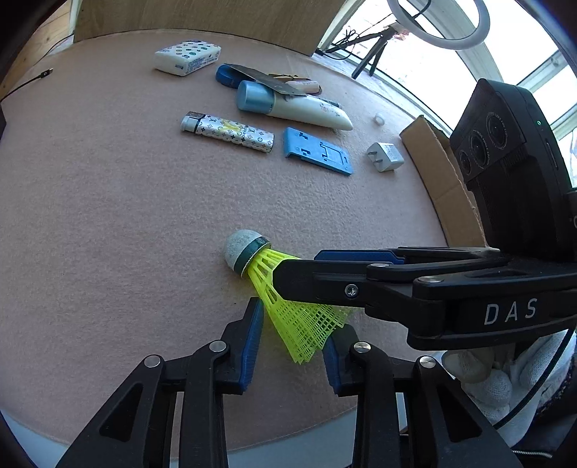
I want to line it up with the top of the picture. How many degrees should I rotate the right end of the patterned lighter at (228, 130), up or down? turn it up by 16°
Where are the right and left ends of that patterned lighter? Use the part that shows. (273, 144) and (182, 119)
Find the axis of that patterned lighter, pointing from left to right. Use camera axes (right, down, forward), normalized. x=0.91, y=0.24, z=0.35
